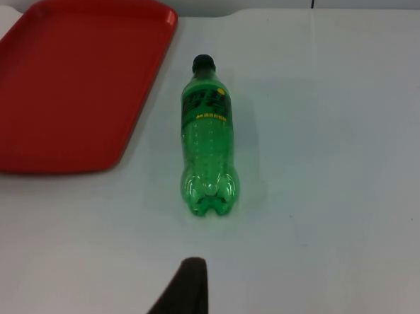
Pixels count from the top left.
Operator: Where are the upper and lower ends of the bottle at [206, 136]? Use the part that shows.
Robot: [204, 54] and [208, 215]
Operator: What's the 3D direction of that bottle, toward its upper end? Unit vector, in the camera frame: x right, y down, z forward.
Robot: [-0.02, -0.82, 0.57]
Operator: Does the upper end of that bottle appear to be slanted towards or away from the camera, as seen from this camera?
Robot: Away from the camera.
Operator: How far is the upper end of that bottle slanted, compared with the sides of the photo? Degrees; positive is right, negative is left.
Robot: -2
